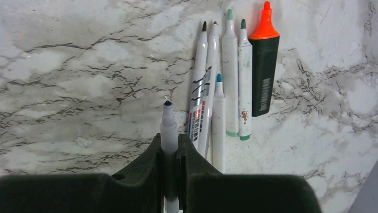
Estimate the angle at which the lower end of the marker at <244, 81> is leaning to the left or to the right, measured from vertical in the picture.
0°
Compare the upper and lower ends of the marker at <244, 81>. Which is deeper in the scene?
lower
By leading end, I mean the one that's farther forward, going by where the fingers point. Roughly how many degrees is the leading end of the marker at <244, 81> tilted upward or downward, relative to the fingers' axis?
up by 65°
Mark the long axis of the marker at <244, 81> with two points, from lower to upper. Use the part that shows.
<245, 140> and <244, 19>
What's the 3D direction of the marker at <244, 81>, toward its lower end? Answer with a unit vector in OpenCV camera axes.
(0.12, 0.91, 0.39)
